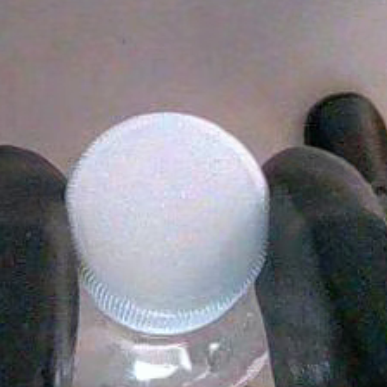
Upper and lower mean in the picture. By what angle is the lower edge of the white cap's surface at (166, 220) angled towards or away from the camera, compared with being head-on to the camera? Towards the camera by 3 deg.
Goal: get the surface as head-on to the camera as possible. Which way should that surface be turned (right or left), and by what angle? Turn it left by 1 deg.
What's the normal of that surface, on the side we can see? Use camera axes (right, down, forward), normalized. [0.06, -0.09, -0.99]
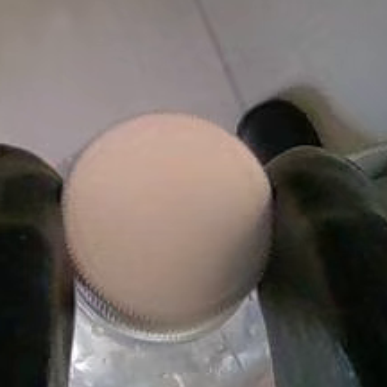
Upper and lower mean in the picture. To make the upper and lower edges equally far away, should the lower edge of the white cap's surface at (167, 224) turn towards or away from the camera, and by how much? Turn it away from the camera by 10 deg.
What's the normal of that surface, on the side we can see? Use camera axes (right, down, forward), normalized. [0.07, -0.21, -0.97]
